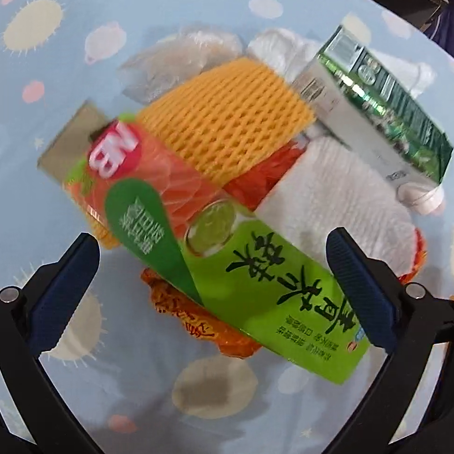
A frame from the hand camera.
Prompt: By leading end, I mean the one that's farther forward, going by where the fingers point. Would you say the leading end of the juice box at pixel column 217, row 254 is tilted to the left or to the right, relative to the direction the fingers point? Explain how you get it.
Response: Ends: left column 79, row 135; right column 366, row 354
Axis, right to left (right, down, forward): x=-0.78, y=-0.62, z=-0.07
Fingers: x=-0.06, y=-0.51, z=0.86
Result: left

